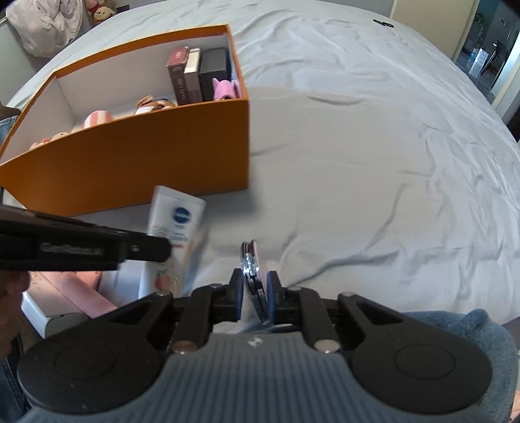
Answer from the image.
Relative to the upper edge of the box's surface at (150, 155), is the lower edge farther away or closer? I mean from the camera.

Farther away

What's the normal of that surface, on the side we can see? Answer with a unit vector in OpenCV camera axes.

(0.17, 0.87, -0.47)

